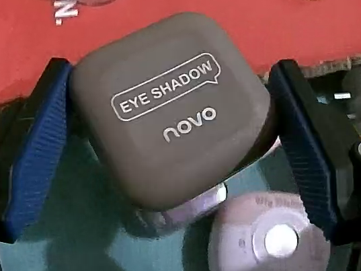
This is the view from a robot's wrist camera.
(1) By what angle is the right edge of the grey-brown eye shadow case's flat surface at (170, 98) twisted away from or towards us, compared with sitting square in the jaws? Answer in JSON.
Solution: {"direction": "away", "degrees": 3}
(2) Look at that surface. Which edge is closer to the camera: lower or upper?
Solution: lower
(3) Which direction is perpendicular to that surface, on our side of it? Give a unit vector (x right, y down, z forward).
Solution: [0.08, -0.24, -0.97]
